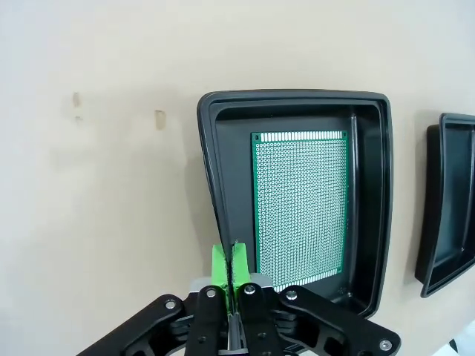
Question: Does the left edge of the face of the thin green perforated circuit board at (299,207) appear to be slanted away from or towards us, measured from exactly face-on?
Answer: Towards.

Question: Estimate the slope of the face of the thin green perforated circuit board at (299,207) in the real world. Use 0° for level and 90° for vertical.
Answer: 4 deg.

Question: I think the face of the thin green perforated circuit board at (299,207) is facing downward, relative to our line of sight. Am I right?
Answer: Yep.

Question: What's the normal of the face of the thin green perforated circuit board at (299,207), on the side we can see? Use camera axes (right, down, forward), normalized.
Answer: x=0.30, y=0.14, z=-0.94

